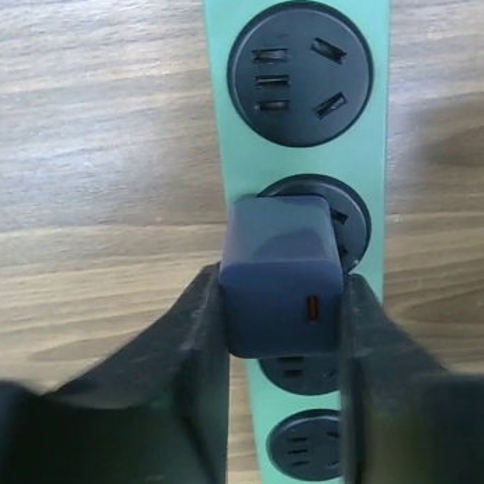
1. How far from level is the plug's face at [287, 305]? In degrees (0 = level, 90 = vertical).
3°
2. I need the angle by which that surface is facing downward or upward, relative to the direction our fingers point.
26° up
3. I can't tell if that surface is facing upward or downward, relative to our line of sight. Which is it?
down
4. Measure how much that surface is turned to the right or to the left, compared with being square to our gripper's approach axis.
3° right
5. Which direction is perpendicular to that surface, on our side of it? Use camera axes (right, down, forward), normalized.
x=-0.06, y=0.45, z=-0.89
